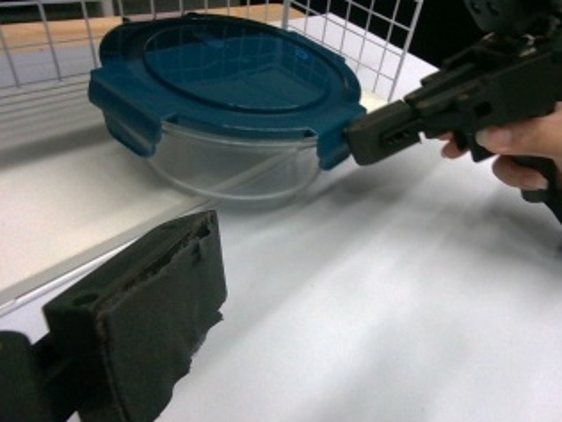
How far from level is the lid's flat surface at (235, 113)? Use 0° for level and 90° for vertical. 1 degree
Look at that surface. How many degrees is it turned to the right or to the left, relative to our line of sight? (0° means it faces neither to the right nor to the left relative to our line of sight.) 5 degrees to the right
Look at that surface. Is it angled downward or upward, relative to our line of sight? upward
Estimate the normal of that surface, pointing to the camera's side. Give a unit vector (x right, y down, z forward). [0.09, -0.71, -0.70]
